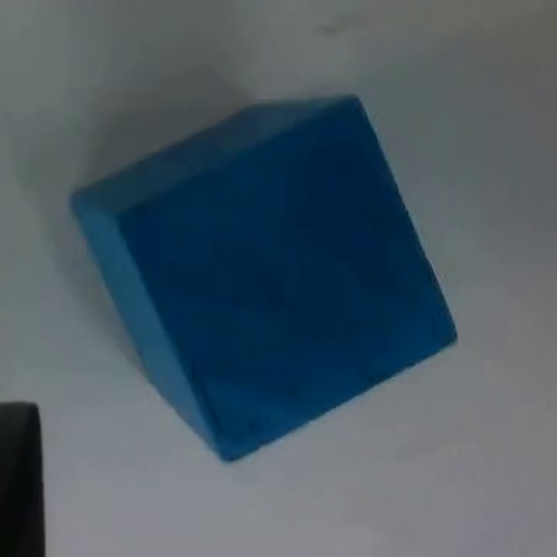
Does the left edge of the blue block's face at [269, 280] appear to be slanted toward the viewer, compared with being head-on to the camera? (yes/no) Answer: Yes
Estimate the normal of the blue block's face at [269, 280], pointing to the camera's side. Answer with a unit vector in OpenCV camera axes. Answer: [0.35, 0.11, -0.93]
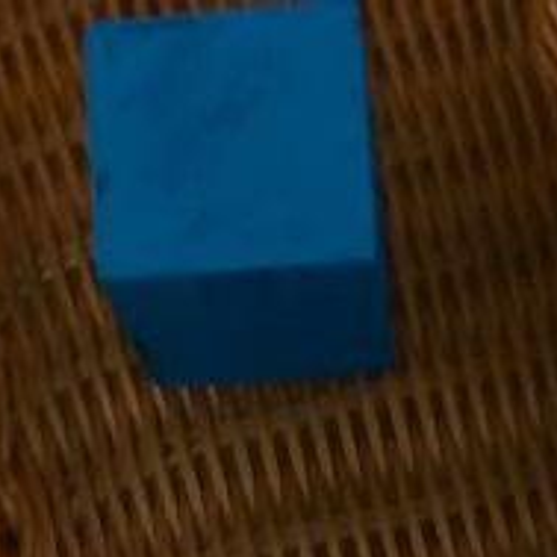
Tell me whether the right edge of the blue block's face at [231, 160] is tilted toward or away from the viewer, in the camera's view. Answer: Toward the viewer
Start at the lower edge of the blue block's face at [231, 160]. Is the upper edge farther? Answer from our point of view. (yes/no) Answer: Yes
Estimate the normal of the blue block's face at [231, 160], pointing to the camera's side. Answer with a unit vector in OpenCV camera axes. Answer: [-0.13, -0.45, -0.88]
